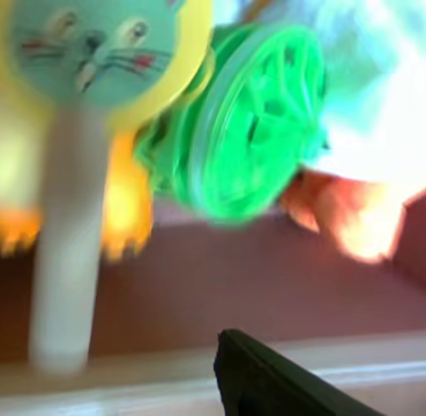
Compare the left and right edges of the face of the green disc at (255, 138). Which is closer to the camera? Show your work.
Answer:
Normal (right, down, forward): [0.57, 0.42, -0.70]
Result: Left
